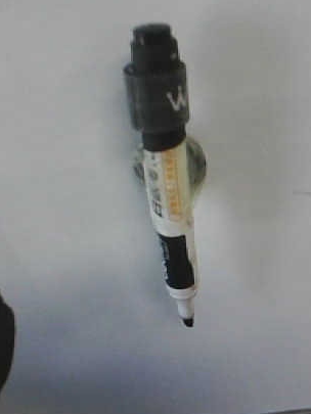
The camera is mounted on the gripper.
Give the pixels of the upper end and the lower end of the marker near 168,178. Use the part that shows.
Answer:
149,24 and 186,327
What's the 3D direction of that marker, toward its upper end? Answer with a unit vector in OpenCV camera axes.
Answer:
x=-0.12, y=-0.85, z=-0.51
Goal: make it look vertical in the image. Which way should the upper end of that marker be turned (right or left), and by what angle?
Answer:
turn it right by 7°
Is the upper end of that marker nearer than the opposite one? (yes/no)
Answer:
yes
